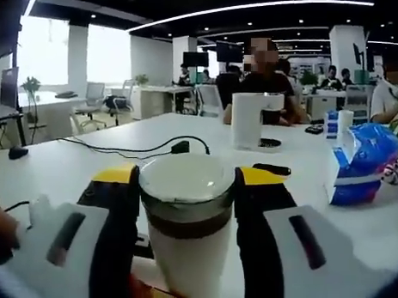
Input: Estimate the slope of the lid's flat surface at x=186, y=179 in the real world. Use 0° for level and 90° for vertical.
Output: 11°
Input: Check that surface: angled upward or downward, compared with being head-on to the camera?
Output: Upward
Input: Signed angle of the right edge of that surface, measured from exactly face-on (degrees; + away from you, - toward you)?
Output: 1
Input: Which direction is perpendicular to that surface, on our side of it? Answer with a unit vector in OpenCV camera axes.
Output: (0.04, -0.83, -0.55)
